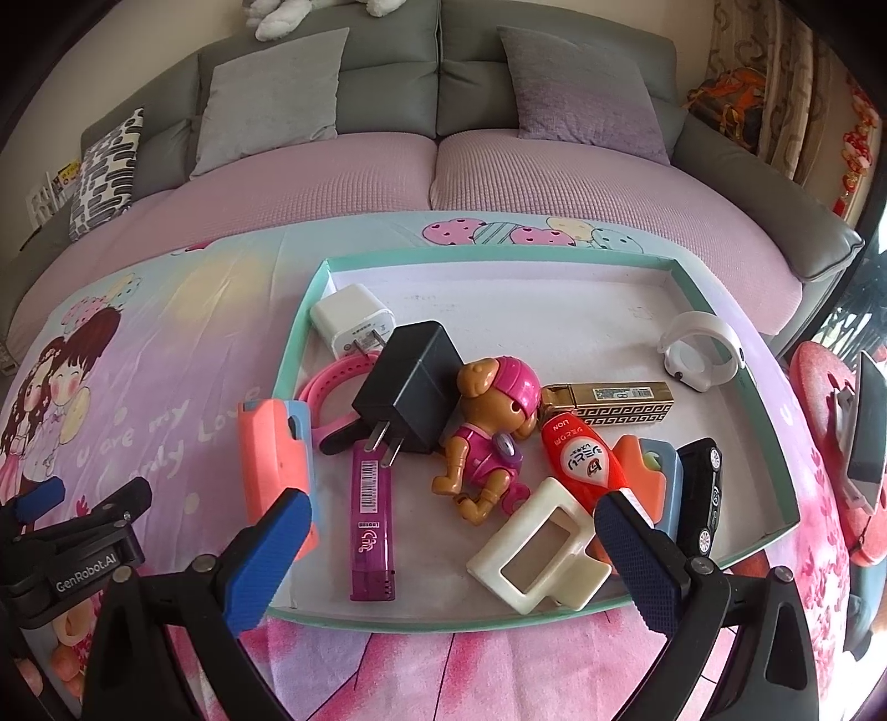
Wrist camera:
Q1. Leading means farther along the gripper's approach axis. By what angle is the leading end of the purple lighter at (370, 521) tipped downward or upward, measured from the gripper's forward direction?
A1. 45 degrees up

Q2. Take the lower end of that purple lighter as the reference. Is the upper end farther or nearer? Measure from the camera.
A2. Farther

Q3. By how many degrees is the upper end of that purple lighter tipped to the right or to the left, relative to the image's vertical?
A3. 2 degrees left

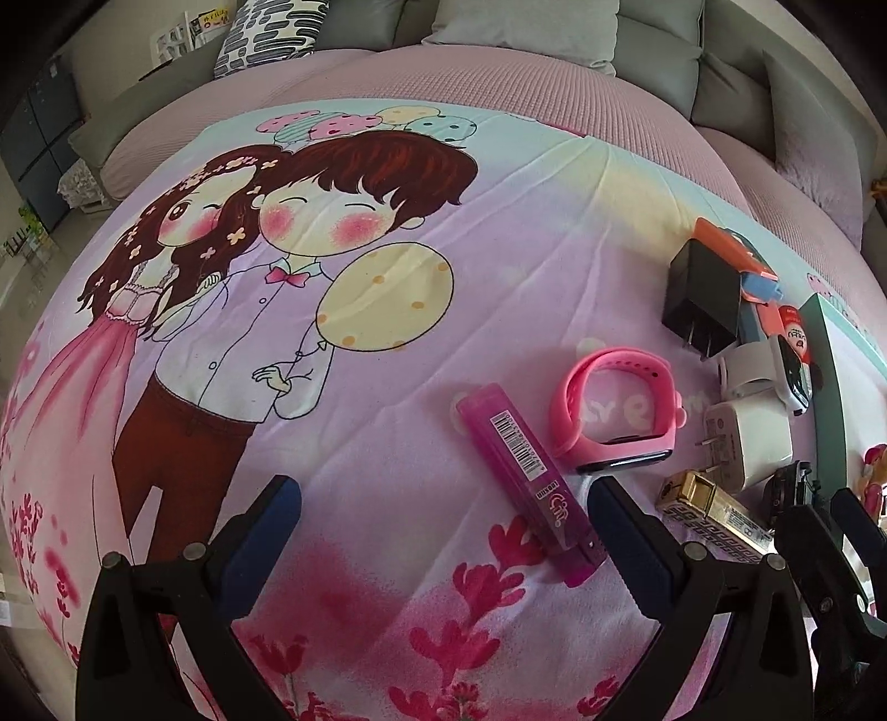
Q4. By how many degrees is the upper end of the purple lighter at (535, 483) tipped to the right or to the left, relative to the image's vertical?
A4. 33 degrees left

